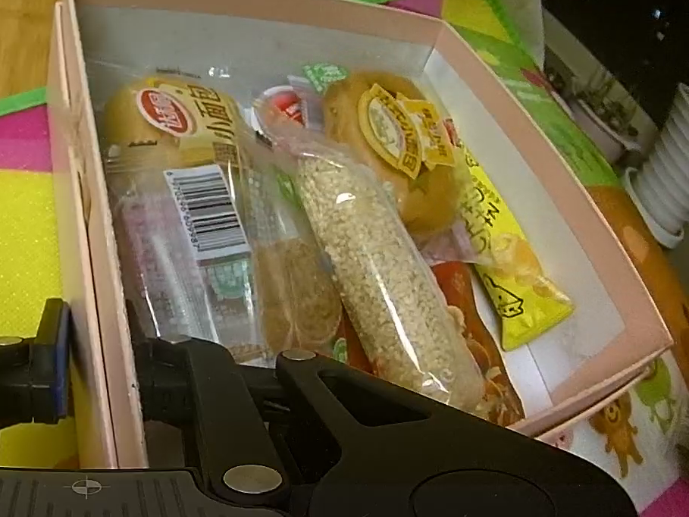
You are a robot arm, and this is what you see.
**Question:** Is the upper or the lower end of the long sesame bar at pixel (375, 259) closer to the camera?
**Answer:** the lower end

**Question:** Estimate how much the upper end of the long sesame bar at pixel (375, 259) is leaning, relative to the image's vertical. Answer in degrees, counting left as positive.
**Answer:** 30

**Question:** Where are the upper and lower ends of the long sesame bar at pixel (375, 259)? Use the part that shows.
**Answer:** (269, 92) and (463, 433)

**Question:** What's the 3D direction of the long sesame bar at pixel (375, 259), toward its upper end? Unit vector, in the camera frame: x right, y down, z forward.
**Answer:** (-0.46, -0.79, 0.39)

